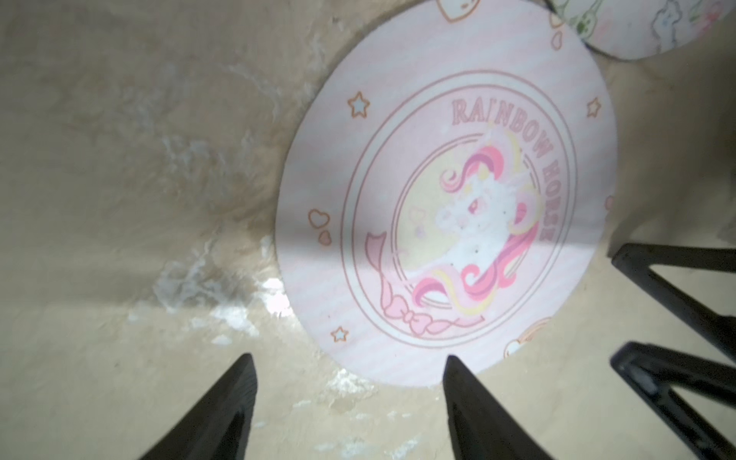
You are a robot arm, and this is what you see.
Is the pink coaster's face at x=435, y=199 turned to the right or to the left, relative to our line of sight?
Right.
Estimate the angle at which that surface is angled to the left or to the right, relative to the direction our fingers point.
Right by 14°.
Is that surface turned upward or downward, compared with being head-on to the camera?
Down.
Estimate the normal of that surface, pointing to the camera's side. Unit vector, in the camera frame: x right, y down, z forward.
[0.26, 0.33, -0.91]
